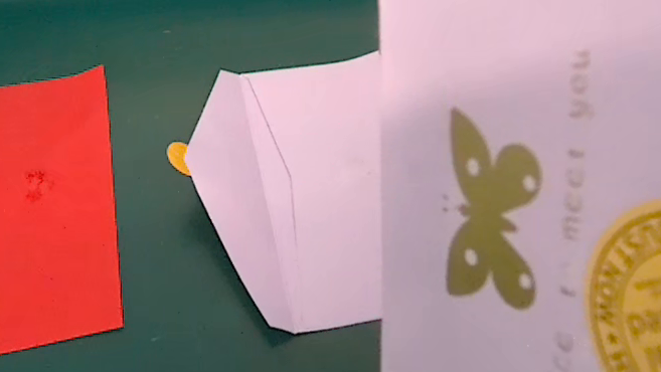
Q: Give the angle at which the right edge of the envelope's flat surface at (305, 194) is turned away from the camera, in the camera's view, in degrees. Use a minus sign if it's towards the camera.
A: 4
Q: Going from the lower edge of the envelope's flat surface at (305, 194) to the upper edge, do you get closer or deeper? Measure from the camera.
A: deeper
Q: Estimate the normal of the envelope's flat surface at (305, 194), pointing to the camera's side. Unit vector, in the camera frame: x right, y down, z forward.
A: x=0.07, y=-0.67, z=-0.74
